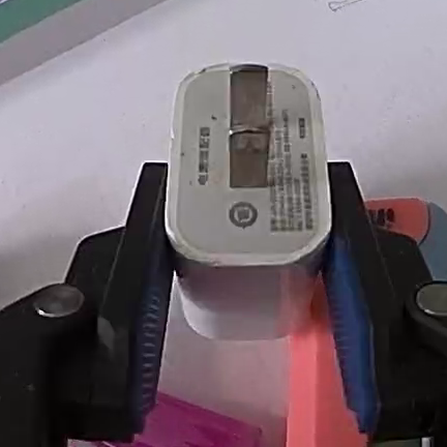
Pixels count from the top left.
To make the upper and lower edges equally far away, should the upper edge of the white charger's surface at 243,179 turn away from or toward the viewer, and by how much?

turn it toward the viewer by 28°

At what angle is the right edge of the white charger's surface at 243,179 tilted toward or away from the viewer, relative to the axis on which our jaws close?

toward by 1°

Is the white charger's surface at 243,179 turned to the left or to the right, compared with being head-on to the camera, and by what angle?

0°

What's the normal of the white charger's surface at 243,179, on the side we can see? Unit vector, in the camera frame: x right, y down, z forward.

(-0.03, -0.41, -0.91)

